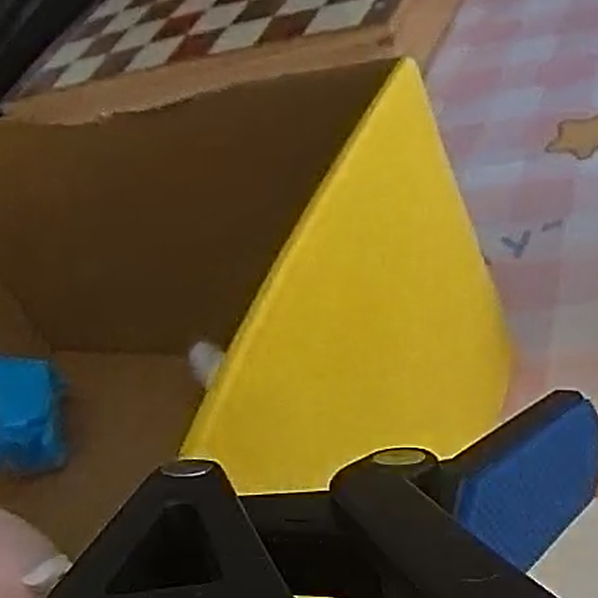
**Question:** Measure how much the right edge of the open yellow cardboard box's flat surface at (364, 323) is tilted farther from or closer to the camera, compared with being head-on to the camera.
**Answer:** farther from the camera by 60 degrees

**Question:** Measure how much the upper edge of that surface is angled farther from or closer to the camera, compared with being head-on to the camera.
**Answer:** farther from the camera by 2 degrees

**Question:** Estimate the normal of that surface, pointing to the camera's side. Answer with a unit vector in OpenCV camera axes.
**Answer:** [0.83, -0.02, -0.55]

